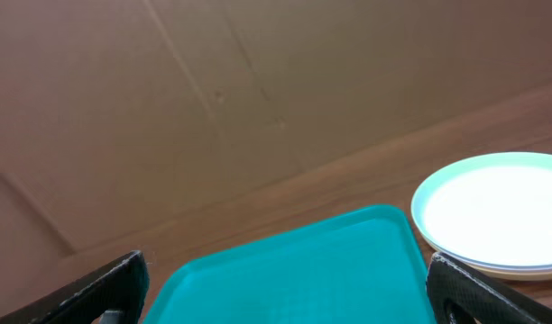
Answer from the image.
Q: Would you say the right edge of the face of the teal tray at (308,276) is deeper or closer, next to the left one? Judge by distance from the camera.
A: closer
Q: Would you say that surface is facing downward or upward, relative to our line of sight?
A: up
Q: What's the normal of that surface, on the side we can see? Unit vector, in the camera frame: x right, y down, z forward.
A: (-0.46, -0.81, -0.36)
